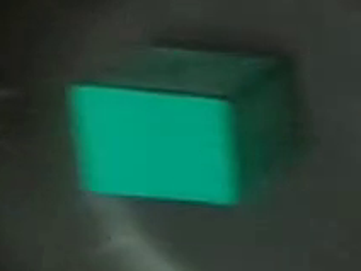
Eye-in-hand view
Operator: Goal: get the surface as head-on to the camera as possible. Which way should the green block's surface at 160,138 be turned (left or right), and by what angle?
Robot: Turn it right by 26°
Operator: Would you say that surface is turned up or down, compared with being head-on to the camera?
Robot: Down
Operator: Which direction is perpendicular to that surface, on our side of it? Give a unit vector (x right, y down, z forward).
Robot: x=-0.41, y=0.32, z=-0.85
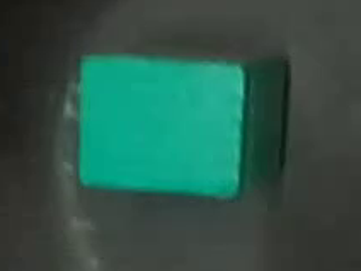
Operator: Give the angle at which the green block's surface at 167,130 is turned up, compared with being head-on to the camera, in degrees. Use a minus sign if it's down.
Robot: -7
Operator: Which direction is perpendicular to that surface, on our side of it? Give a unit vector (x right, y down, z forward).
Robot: x=-0.28, y=0.12, z=-0.95
